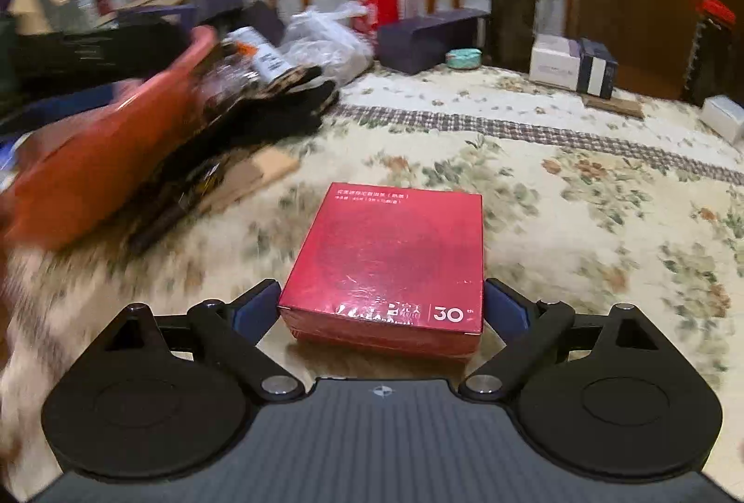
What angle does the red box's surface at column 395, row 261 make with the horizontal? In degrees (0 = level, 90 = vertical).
2 deg
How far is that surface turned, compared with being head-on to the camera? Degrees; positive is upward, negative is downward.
39
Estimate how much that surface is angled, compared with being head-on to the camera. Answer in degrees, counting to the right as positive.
-3
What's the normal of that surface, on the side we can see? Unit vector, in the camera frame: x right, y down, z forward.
x=-0.09, y=-0.66, z=-0.75
